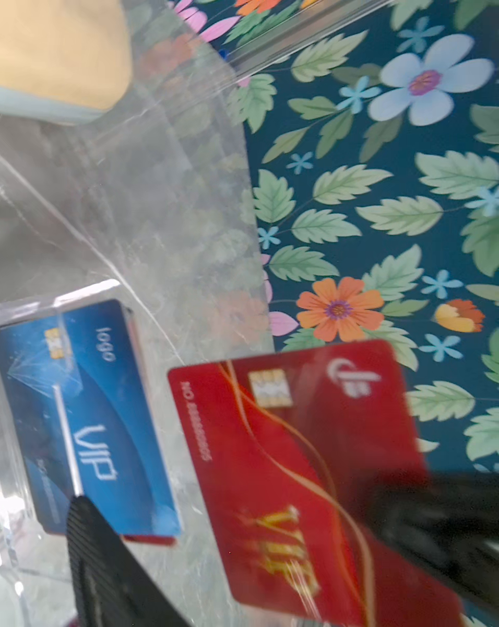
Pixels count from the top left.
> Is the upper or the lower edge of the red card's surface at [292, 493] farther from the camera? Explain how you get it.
Normal (right, down, forward): x=0.02, y=0.23, z=-0.97
Result: Lower
